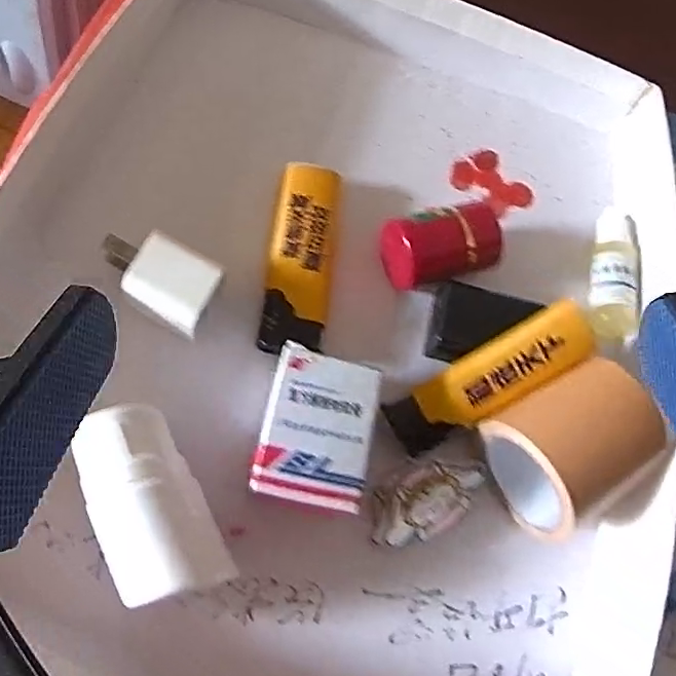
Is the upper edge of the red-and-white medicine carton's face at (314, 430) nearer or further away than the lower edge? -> further away
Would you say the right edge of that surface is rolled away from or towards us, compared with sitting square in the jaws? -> away
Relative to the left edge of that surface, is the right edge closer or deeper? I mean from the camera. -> deeper
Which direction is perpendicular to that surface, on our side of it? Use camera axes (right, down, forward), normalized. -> (0.21, -0.30, -0.93)
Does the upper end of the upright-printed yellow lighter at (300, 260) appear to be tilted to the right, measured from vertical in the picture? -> yes
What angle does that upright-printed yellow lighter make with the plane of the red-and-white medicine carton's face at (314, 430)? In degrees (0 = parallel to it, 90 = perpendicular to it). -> 1°
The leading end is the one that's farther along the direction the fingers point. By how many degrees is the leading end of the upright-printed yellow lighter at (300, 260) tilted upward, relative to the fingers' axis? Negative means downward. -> 37
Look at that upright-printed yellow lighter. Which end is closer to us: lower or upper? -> lower
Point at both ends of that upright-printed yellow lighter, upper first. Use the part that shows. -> (315, 165) and (285, 355)
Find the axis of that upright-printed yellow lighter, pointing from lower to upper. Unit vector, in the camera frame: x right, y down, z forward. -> (0.11, -0.95, 0.31)
